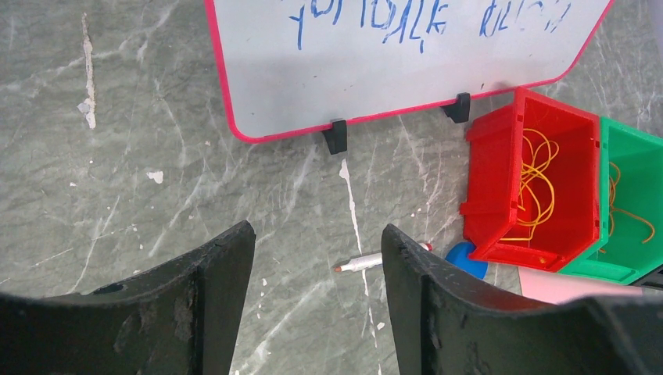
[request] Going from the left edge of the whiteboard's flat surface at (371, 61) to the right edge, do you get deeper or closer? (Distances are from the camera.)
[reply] Deeper.
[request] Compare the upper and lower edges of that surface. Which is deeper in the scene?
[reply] The lower edge.
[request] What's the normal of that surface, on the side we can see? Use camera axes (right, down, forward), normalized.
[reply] [0.39, 0.67, -0.63]
